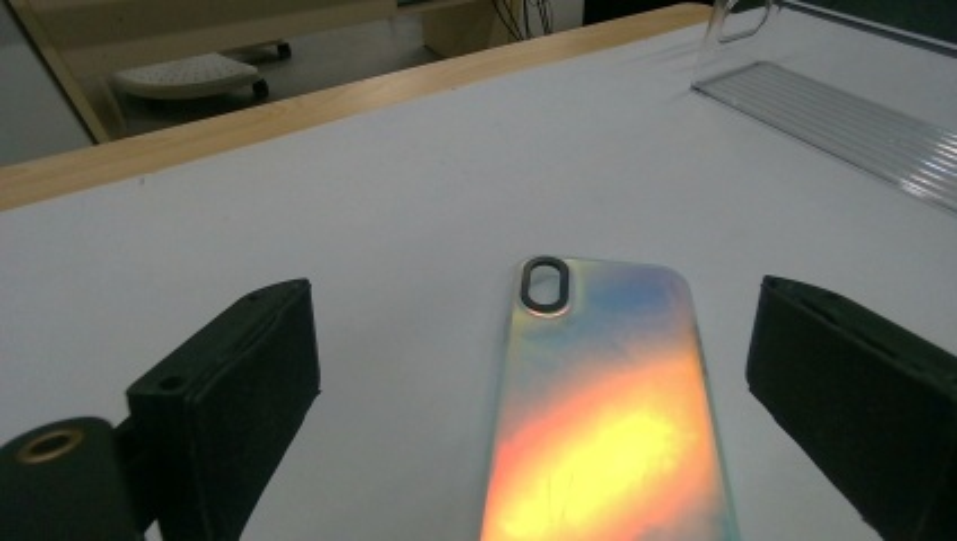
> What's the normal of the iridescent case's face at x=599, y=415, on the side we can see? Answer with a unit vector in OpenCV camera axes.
[-0.01, -0.72, -0.69]
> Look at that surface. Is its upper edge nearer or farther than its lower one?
Farther.
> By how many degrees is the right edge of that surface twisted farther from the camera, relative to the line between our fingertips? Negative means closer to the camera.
-1
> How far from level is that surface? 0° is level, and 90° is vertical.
1°.
